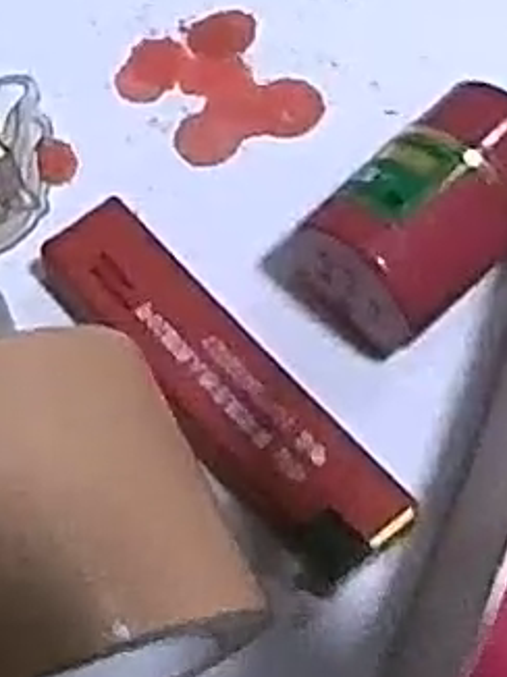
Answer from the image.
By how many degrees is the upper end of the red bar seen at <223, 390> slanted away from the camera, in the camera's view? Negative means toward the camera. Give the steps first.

Ends: upper <75, 217>; lower <375, 558>
Axis, lower to upper (right, down, forward): [-0.63, -0.71, 0.30]
Result: 17

